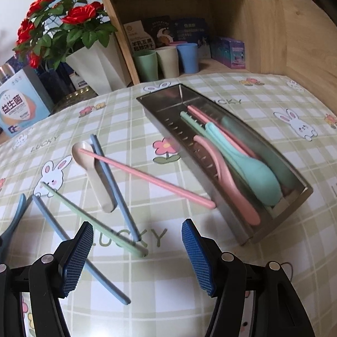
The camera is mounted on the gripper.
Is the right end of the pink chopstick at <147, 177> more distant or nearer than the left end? nearer
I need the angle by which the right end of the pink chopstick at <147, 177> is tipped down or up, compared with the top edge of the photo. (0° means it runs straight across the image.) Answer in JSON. {"direction": "down", "degrees": 23}
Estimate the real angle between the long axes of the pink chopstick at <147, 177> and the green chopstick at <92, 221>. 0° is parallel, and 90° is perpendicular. 4°
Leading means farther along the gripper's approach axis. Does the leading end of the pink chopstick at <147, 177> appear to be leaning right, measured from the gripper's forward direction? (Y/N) N
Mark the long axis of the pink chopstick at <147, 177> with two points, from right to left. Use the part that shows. <215, 207> and <79, 149>
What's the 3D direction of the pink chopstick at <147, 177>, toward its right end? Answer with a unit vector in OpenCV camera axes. [0.88, 0.33, -0.35]
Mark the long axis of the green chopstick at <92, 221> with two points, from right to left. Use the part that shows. <146, 256> and <41, 182>
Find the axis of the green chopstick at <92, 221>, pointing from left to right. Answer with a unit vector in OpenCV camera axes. [0.88, 0.28, -0.38]
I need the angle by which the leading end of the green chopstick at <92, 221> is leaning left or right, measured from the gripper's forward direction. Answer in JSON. {"direction": "left", "degrees": 54}
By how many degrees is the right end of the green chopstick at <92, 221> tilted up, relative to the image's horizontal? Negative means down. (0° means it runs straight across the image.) -35
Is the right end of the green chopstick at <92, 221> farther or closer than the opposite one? closer
